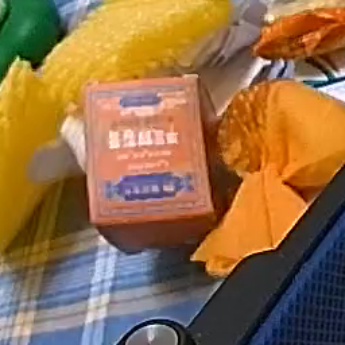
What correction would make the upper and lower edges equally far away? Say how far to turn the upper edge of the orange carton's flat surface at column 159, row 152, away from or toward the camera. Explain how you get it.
Normal (right, down, forward): (-0.23, -0.22, -0.95)
Result: turn it 14 degrees toward the camera
